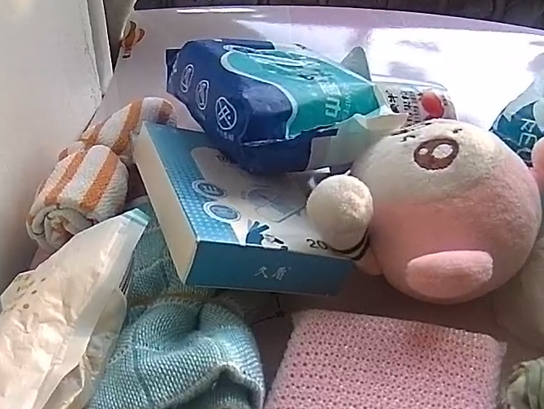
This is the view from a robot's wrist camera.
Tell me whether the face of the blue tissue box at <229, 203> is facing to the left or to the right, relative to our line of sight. To the right.
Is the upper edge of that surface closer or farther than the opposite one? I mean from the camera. Farther.
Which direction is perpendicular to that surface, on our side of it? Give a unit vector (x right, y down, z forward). [0.30, -0.85, -0.44]
